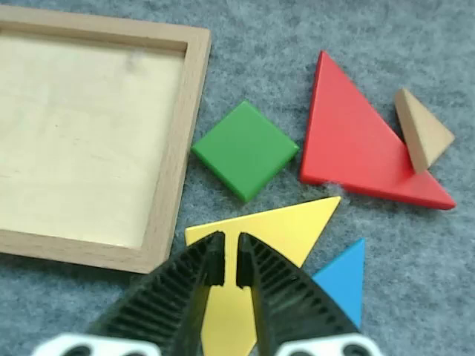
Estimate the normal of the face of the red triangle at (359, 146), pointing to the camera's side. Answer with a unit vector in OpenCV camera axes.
[0.00, -0.30, -0.95]
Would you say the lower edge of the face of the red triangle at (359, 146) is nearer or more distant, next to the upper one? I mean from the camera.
Nearer
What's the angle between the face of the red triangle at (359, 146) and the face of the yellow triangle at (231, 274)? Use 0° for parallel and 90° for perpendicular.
2°
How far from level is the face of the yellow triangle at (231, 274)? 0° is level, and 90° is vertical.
1°
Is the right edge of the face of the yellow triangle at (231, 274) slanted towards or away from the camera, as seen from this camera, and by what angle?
2° towards
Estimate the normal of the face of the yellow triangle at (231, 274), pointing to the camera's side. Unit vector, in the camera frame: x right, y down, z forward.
[-0.03, -0.27, -0.96]
